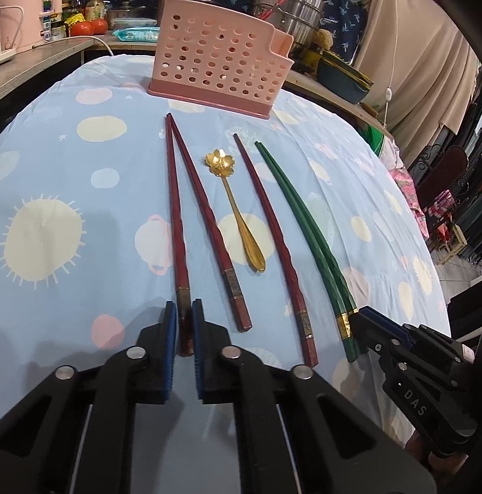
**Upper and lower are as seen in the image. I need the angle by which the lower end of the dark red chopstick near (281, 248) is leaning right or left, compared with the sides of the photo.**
Right by 19 degrees.

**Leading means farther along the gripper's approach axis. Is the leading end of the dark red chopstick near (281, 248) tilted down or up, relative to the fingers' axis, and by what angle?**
Up by 44 degrees.

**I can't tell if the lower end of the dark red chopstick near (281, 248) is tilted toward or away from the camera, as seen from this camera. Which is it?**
Toward.

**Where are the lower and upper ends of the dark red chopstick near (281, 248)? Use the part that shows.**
(312, 367) and (234, 134)

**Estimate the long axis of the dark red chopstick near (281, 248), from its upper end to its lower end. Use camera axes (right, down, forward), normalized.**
[0.22, 0.86, -0.46]

